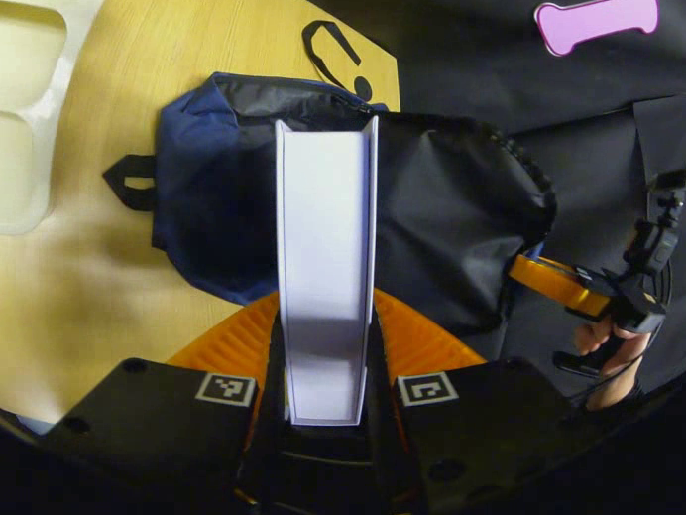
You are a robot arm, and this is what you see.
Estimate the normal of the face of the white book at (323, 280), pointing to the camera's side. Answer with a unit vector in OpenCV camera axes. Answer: (0.03, 0.31, -0.95)
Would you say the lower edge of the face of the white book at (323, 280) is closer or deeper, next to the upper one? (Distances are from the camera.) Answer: Deeper
